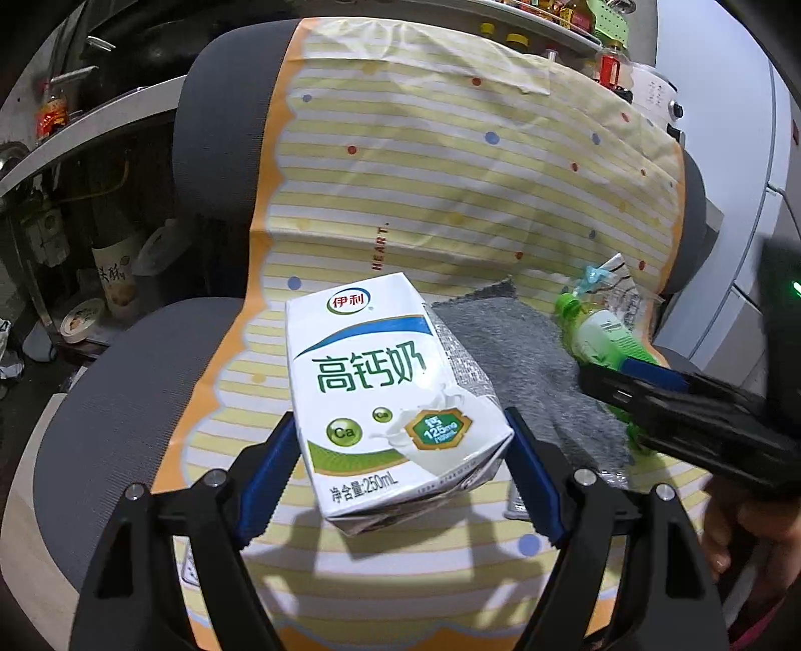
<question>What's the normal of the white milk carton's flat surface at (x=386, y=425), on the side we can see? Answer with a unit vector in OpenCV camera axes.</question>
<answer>(0.01, -0.77, -0.63)</answer>
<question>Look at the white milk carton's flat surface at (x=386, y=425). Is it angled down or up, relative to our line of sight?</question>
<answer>up</answer>
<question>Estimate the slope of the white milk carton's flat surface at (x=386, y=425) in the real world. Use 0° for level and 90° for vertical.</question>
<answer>6°</answer>
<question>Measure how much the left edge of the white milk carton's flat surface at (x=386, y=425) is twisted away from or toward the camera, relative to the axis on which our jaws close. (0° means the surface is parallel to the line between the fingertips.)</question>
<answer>0°</answer>
